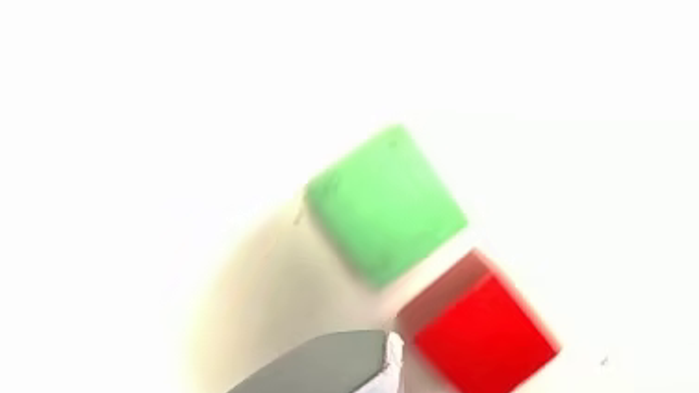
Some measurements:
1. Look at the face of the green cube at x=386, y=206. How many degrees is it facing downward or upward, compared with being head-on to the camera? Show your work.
Normal (right, down, forward): (0.03, 0.12, -0.99)
Result: Downward by 8°
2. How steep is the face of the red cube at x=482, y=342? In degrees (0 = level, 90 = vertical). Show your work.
Normal (right, down, forward): (0.04, 0.06, -1.00)
Up: (0.04, 0.12, -0.99)
Result: 4°
